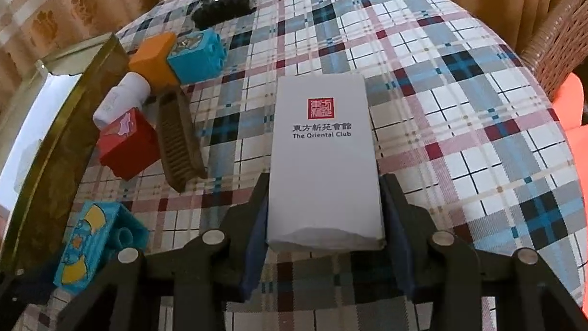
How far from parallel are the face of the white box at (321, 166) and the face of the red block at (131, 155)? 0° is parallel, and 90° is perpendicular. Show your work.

Normal (right, down, forward): (-0.17, -0.42, -0.89)
Other normal: (0.47, 0.66, -0.59)
Result: 80 deg

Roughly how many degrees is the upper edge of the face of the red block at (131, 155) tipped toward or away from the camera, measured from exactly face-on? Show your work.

Normal (right, down, forward): (0.47, 0.66, -0.59)
Result: Toward by 41 deg

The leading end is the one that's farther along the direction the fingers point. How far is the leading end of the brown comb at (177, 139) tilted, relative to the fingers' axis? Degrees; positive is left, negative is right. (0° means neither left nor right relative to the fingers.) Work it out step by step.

Ends: upper (170, 87); lower (187, 191)
Axis, lower to upper (right, down, forward): (-0.40, -0.72, 0.56)
Fingers: (0.10, -0.45, 0.89)
Result: 31

